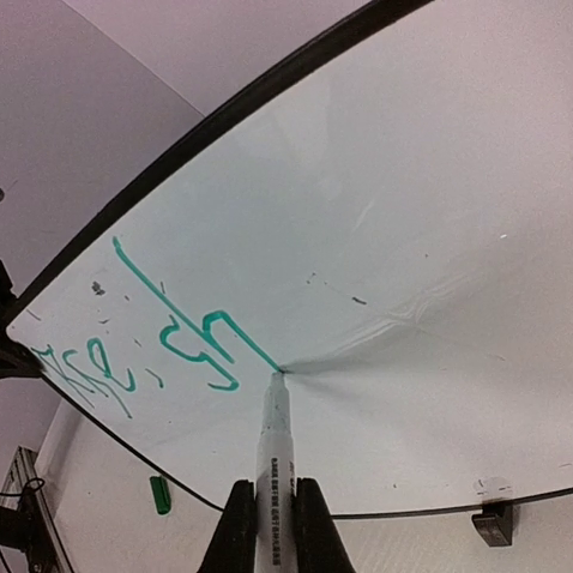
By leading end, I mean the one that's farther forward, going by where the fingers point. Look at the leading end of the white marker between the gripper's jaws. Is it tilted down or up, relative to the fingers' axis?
down
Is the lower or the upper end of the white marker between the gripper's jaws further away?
the upper end
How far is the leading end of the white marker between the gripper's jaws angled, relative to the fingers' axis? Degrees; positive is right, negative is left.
0
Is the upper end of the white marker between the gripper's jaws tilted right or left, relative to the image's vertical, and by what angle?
1° right
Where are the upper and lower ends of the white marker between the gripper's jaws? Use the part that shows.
(277, 373) and (274, 572)
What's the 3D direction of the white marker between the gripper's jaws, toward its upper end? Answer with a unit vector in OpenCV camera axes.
x=-0.02, y=-0.23, z=0.97
